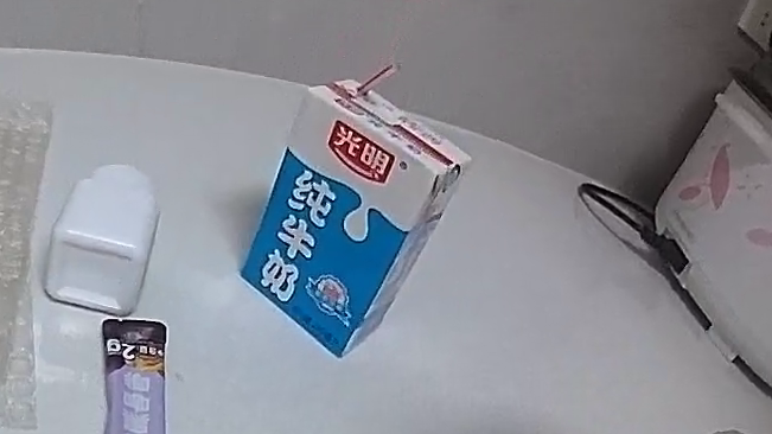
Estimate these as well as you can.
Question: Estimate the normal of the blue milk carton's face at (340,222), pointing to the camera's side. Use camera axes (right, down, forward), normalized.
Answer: x=-0.45, y=0.25, z=-0.86

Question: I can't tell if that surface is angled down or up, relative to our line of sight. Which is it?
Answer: Down.

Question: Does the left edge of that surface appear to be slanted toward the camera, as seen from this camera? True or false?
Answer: False.

